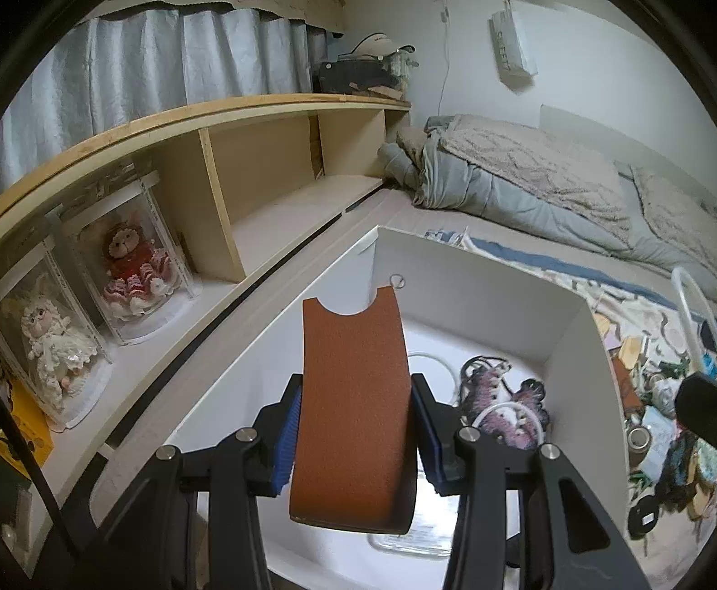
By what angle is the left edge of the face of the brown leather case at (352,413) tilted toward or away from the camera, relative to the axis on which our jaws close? 0°
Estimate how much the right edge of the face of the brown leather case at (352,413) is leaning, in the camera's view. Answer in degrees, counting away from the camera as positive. 0
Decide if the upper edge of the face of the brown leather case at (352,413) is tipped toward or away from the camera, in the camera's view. Away from the camera
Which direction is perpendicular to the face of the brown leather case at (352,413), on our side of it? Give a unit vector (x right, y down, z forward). (0.02, -0.66, -0.75)
